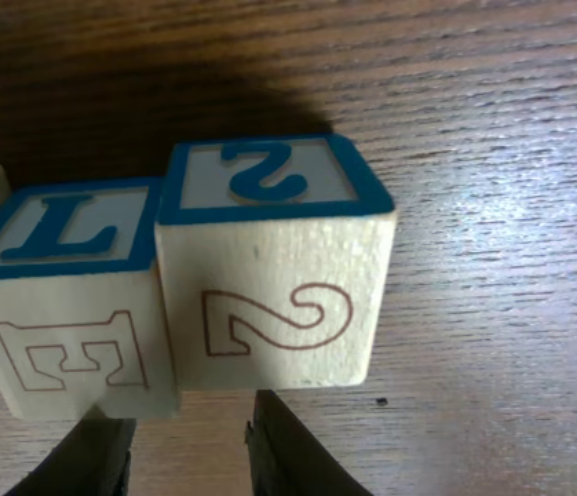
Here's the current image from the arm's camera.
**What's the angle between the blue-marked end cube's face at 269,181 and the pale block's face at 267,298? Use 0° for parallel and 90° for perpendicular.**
90°

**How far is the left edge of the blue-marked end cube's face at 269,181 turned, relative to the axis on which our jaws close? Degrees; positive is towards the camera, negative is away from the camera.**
-5

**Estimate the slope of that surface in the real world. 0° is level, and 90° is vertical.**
90°

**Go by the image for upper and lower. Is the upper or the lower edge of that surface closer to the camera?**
The lower edge

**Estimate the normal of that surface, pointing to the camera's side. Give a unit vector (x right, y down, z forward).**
(0.03, -0.83, -0.55)

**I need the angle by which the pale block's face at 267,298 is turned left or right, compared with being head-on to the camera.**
Right by 8°

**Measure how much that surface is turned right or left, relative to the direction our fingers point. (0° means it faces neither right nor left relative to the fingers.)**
Left by 2°

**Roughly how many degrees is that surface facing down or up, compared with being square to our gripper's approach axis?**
Down by 9°

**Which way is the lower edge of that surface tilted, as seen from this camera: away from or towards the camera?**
Away from the camera

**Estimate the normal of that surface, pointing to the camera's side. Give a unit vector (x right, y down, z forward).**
(0.15, 0.55, -0.82)

